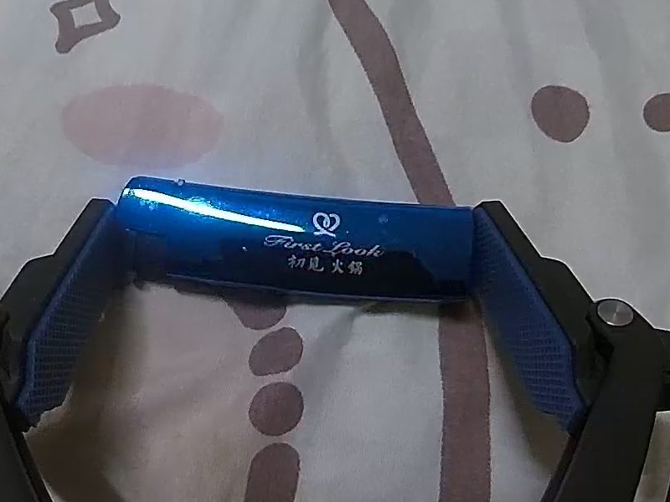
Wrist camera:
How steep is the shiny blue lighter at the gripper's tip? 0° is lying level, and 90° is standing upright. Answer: 1°
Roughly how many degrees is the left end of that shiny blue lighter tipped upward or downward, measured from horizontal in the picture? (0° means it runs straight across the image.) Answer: Up by 7°
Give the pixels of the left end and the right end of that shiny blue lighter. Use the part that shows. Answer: column 111, row 218 and column 477, row 262
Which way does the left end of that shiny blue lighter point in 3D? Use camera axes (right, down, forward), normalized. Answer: x=-0.99, y=-0.11, z=-0.04
